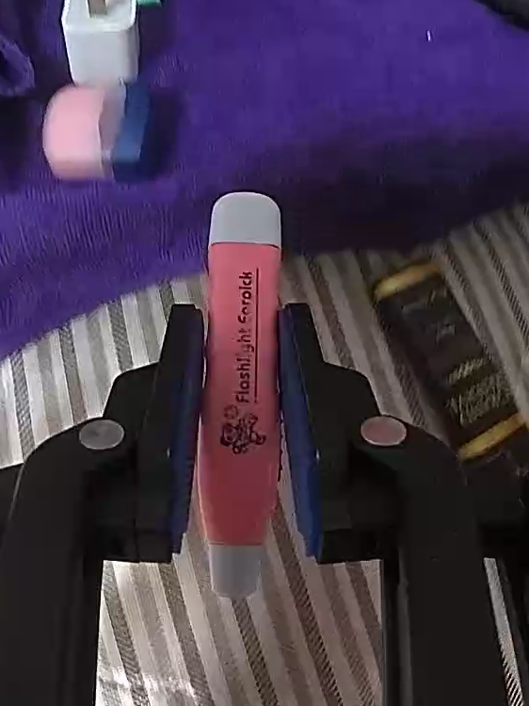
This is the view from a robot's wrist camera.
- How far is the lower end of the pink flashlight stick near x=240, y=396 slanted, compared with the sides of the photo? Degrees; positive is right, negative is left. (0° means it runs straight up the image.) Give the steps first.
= Ends: lower x=231, y=597; upper x=248, y=192
Result: -2
